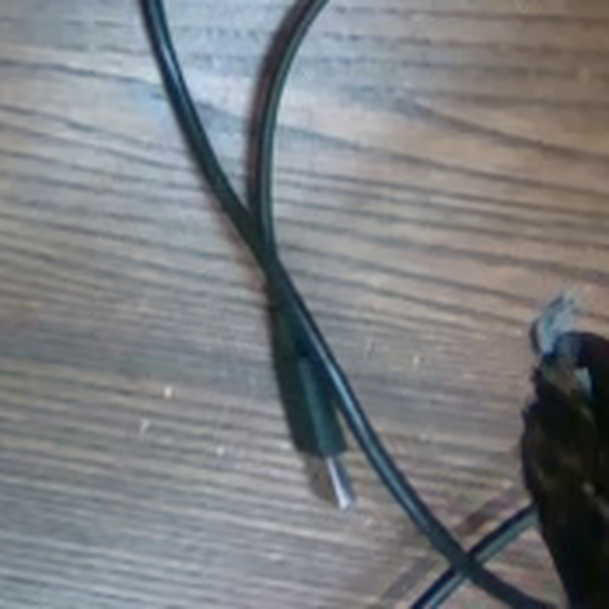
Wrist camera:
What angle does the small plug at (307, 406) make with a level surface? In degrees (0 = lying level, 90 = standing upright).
1 degree

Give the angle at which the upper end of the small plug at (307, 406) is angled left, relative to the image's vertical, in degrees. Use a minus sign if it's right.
18

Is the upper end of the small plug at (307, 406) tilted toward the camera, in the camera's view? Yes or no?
Yes

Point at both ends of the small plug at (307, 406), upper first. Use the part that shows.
(275, 309) and (341, 509)

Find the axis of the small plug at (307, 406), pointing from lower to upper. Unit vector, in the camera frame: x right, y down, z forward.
[-0.29, -0.93, -0.23]

